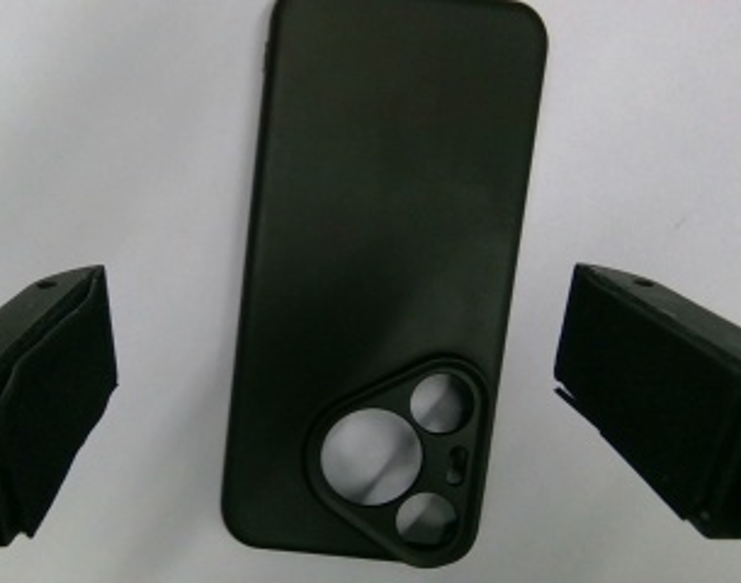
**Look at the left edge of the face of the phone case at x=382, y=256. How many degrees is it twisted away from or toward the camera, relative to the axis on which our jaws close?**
Toward the camera by 1°

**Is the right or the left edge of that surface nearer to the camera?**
The left edge

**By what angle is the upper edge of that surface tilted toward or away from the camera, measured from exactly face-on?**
Toward the camera by 1°

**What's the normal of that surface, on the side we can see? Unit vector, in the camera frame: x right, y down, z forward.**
x=0.14, y=0.08, z=-0.99

